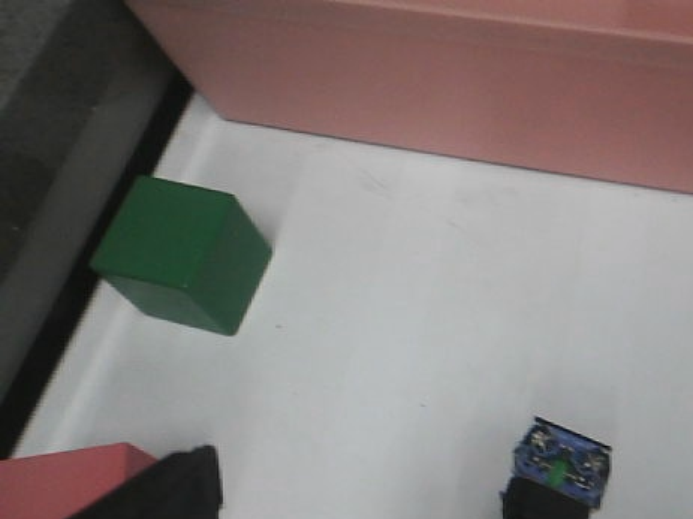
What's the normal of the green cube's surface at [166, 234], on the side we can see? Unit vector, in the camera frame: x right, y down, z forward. (-0.24, -0.45, -0.86)
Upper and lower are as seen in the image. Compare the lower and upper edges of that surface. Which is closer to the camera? lower
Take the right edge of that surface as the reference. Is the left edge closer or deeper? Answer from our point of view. deeper
